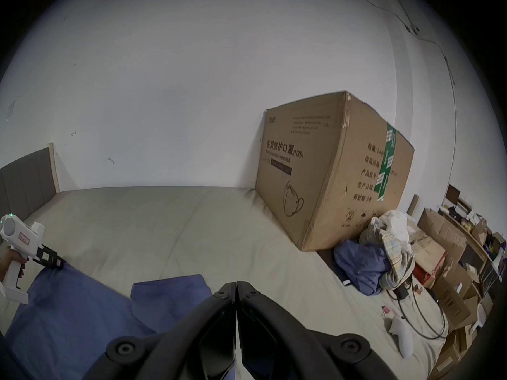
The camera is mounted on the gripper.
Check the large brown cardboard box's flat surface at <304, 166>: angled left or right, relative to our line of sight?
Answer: left
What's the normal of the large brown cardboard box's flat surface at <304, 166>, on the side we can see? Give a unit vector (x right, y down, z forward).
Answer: x=-0.95, y=-0.06, z=-0.30
